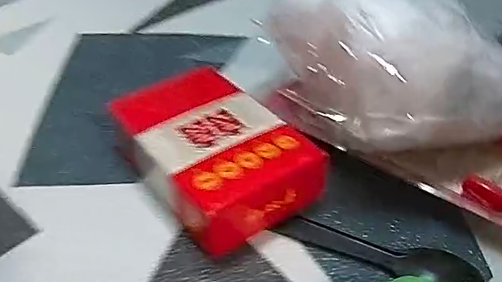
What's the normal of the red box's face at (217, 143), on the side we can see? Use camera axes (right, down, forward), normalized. (0.00, -0.78, -0.62)
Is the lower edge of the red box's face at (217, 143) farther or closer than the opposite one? closer
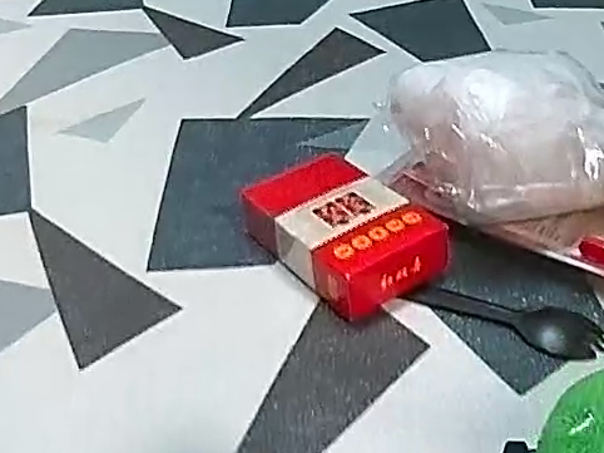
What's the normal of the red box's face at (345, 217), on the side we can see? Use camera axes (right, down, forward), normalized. (-0.10, -0.82, -0.57)
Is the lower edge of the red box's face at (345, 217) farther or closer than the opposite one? closer
